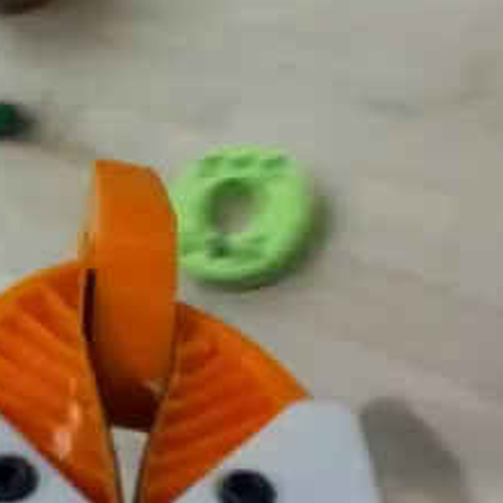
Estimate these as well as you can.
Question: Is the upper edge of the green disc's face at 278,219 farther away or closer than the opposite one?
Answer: farther away

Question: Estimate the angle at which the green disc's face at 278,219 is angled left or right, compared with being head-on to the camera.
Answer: left by 21 degrees

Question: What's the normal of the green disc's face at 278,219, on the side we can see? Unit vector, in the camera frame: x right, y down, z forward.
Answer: [-0.34, -0.45, -0.82]

